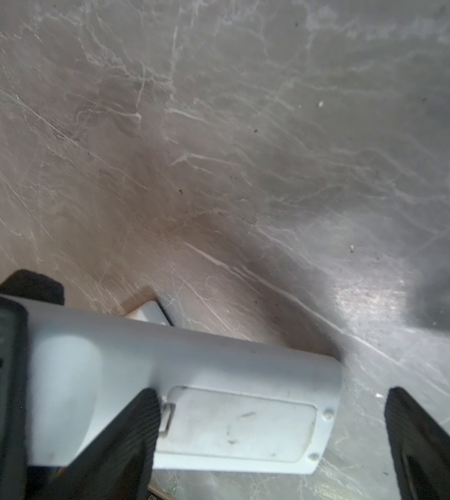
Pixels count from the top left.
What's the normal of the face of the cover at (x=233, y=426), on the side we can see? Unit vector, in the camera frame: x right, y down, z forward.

x=0.11, y=0.18, z=-0.98

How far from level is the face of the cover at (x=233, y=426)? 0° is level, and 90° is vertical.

47 degrees

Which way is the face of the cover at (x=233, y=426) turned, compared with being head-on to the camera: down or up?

down

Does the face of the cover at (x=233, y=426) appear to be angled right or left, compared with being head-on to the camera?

right

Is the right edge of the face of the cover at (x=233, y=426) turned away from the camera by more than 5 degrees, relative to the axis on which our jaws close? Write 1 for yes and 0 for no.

1

